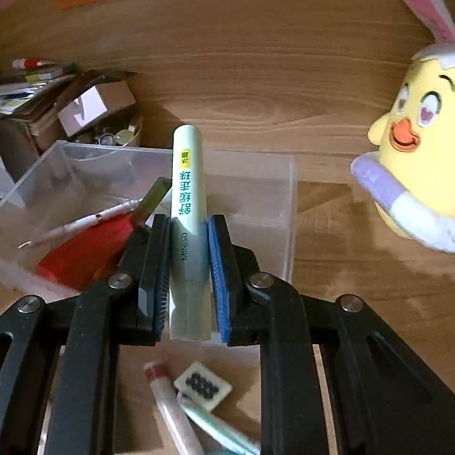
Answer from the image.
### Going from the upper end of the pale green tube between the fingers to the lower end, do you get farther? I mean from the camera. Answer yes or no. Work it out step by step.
Ends: lower <190, 341>; upper <188, 125>
Axis, upper to lower (right, down, forward): [0.08, 0.90, -0.43]
Result: no

